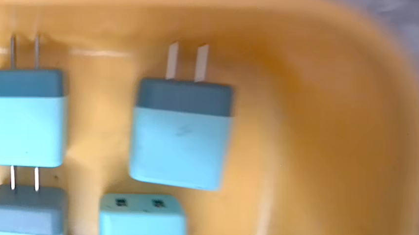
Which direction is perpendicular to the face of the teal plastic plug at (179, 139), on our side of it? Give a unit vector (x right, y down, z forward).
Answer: x=0.27, y=0.19, z=-0.95
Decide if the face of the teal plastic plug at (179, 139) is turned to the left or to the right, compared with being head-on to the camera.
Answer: to the right
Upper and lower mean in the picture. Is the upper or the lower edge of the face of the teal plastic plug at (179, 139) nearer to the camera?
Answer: the upper edge
